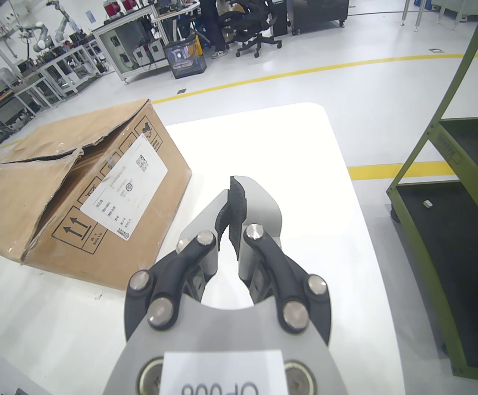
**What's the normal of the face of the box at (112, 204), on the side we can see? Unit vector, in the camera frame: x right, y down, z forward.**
[0.95, 0.06, -0.30]

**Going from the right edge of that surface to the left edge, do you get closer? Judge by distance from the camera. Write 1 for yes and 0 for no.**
1

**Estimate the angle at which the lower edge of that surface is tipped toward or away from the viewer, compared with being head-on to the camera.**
away from the viewer by 6 deg

